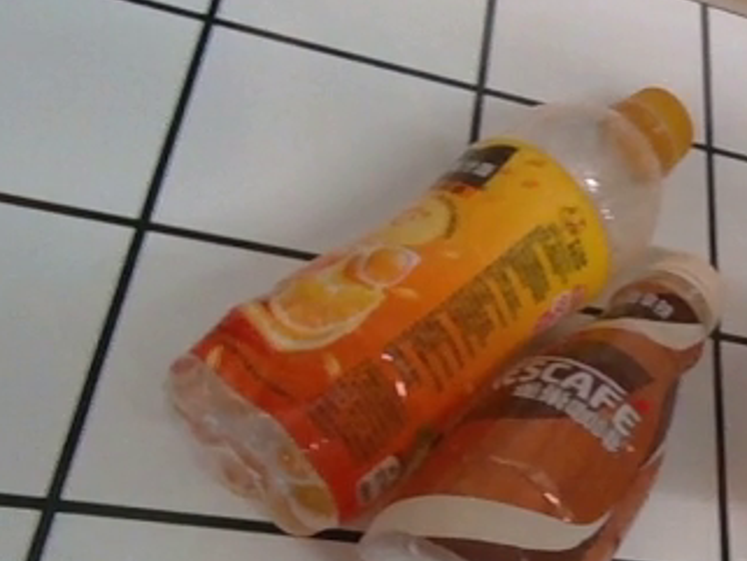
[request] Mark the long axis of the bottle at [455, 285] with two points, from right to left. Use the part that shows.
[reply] [681, 104] and [219, 476]
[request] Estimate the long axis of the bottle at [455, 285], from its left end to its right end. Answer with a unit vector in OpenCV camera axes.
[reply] (0.69, -0.54, 0.48)
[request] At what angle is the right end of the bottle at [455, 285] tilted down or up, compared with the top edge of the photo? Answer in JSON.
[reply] {"direction": "up", "degrees": 39}
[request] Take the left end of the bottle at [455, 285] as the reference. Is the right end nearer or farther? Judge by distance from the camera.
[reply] farther
